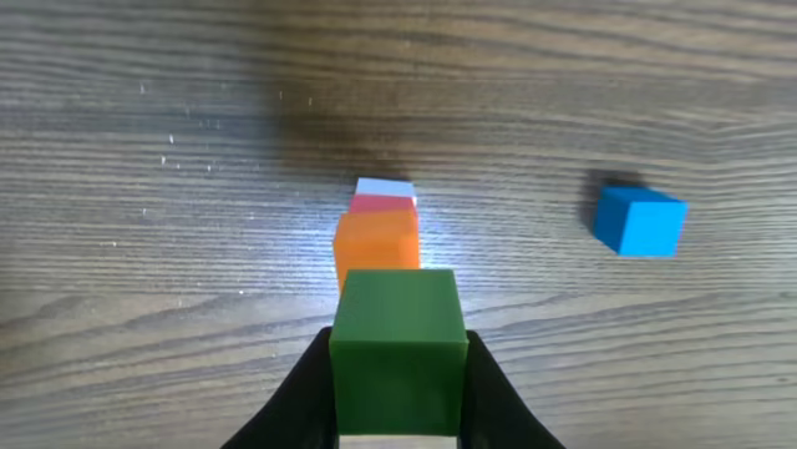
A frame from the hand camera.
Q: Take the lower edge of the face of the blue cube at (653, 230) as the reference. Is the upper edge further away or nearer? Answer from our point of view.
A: nearer
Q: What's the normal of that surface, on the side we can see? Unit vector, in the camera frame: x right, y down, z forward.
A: (-0.01, 0.31, -0.95)
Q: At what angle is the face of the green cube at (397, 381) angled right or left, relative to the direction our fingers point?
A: 0°
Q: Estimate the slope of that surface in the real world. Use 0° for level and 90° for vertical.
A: 6°
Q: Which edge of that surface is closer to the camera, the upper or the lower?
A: upper
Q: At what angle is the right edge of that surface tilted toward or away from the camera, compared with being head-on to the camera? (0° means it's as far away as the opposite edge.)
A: 0°
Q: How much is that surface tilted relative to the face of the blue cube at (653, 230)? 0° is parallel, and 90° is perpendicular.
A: 5°
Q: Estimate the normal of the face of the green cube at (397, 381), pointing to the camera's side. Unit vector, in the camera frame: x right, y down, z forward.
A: (0.00, 0.22, -0.98)
